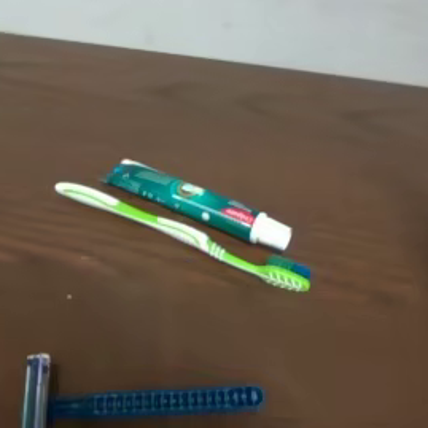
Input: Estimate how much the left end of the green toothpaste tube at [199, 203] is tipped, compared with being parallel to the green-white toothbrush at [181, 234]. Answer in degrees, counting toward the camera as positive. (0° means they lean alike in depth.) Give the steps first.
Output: Ends: left [111, 166]; right [289, 241]
Axis, right to left (right, down, forward): x=-0.87, y=-0.36, z=0.34
Other ends: left [58, 181]; right [308, 288]
Other axis, right to left: x=-0.91, y=-0.36, z=0.22
Result: -7
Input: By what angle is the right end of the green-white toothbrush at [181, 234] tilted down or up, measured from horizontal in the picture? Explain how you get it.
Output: Ends: right [308, 288]; left [58, 181]
Result: 23 degrees down.
